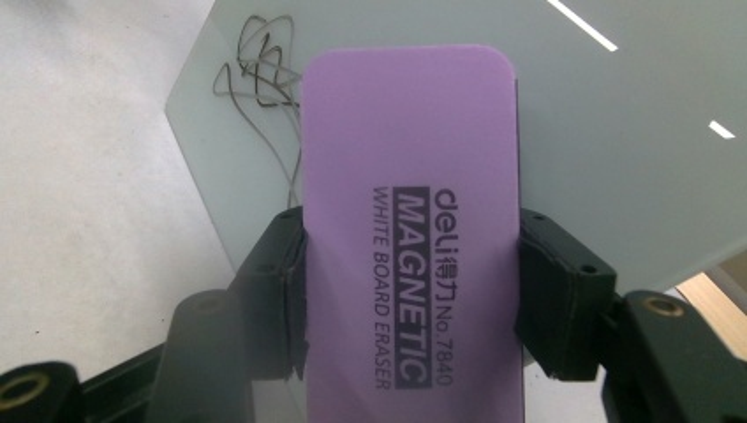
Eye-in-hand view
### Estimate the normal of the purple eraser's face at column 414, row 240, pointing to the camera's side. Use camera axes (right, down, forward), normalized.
x=-0.08, y=0.01, z=-1.00

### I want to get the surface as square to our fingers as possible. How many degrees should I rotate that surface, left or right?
Turn it right by 6°

